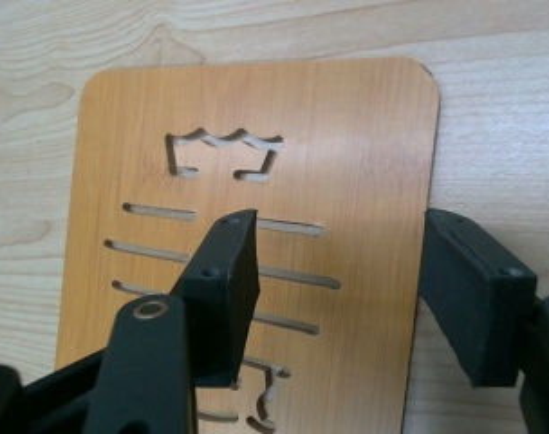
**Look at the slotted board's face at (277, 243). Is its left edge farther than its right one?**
Yep

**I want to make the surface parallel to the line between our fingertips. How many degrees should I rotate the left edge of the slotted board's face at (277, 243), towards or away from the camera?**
Turn it 22° towards the camera

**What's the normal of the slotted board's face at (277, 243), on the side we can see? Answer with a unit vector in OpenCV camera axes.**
(-0.45, -0.02, -0.89)

